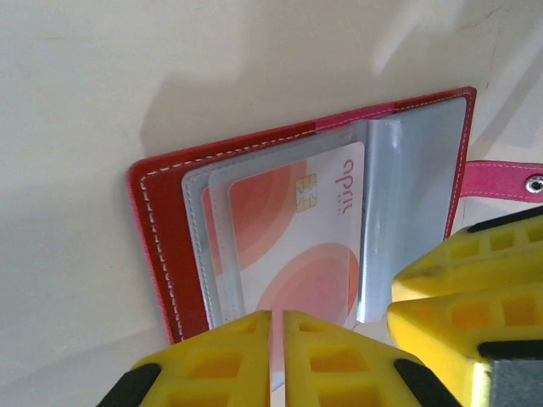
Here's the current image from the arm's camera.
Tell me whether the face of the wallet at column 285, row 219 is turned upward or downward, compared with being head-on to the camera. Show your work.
Normal (right, down, forward): [0.57, 0.31, -0.76]
Result: Down.
